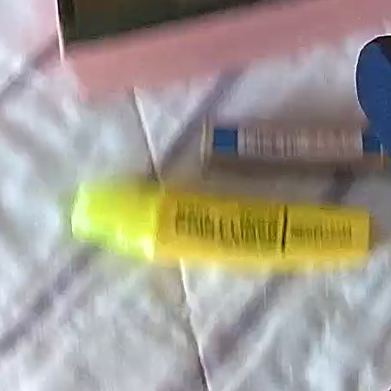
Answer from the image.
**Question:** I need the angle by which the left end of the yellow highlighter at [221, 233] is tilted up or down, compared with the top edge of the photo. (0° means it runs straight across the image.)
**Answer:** up by 7 deg

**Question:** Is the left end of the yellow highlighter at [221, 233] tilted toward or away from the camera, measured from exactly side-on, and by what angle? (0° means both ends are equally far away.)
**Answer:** toward the camera by 4 deg

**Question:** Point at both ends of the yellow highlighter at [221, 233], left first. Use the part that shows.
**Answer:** [73, 206] and [370, 243]

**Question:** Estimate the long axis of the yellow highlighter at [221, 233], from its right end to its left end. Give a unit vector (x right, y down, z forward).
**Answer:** [-0.99, -0.17, 0.00]

